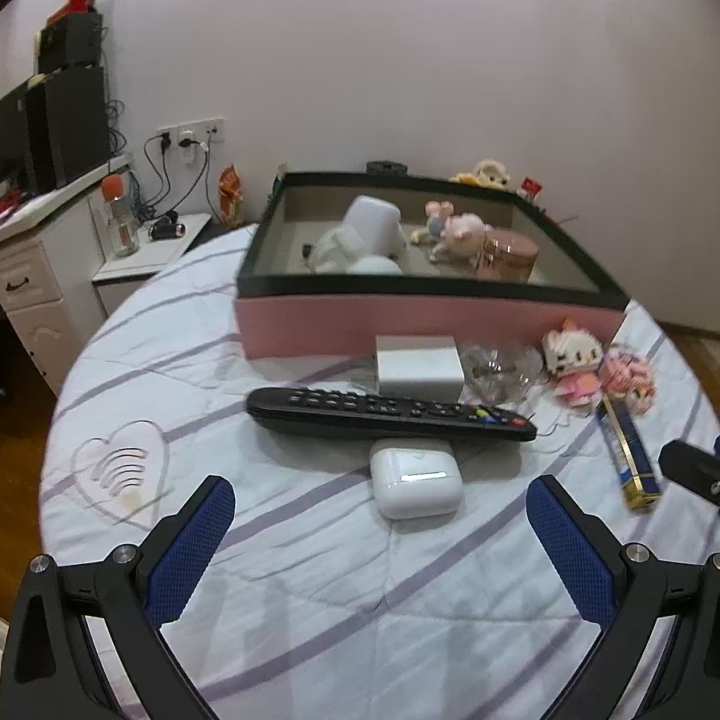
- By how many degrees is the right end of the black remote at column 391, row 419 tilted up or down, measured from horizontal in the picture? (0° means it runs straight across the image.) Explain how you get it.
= Ends: right column 537, row 424; left column 244, row 410
Result: 3 degrees down
